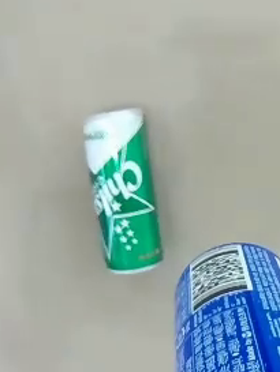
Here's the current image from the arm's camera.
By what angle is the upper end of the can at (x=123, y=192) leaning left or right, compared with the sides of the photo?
Left by 9°
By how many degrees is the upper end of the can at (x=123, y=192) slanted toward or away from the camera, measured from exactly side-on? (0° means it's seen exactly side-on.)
Toward by 8°
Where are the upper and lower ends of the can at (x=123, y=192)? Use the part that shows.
(x=111, y=111) and (x=137, y=272)
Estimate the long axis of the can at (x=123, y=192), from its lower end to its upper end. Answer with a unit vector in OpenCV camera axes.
(-0.16, -0.98, -0.12)
